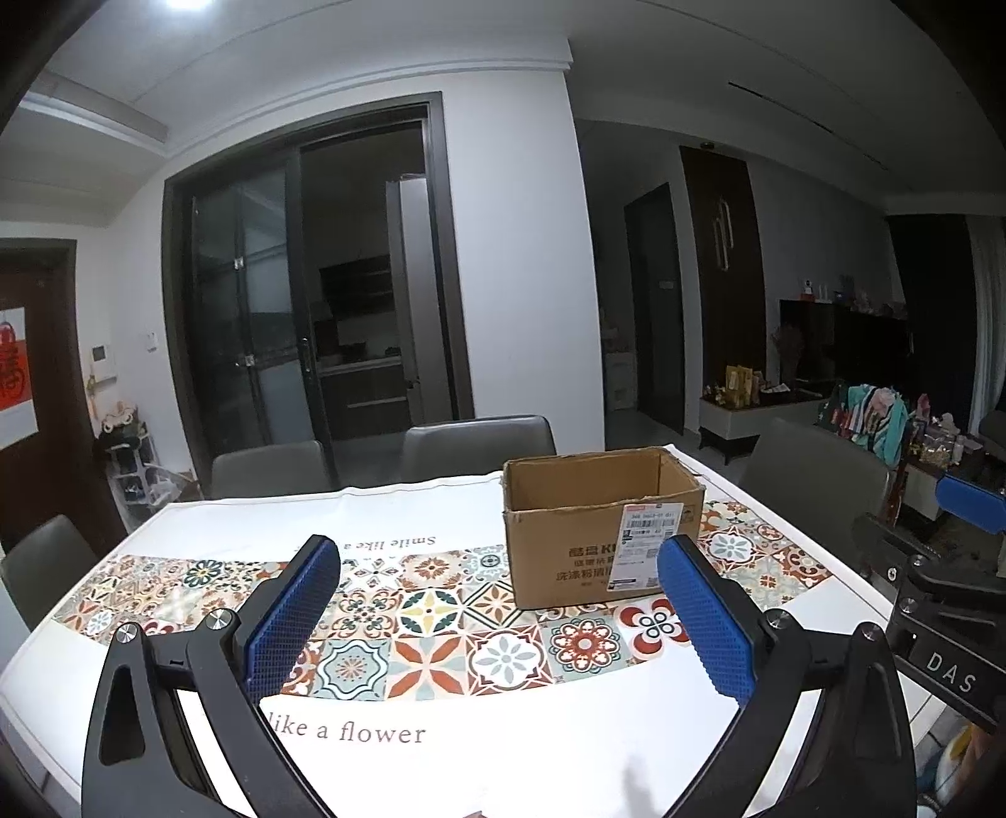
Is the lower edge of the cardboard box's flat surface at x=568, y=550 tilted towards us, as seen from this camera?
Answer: no
